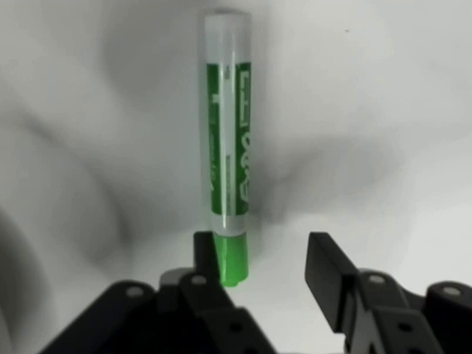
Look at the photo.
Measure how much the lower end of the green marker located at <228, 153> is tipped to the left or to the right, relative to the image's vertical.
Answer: Right by 1°.
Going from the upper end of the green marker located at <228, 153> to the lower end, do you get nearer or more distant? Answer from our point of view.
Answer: More distant.
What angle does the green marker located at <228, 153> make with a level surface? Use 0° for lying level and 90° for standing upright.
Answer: 1°.
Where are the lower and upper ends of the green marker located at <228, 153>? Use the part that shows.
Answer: <231, 286> and <225, 8>
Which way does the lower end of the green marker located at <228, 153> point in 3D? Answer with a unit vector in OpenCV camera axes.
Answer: (0.02, 0.96, 0.29)
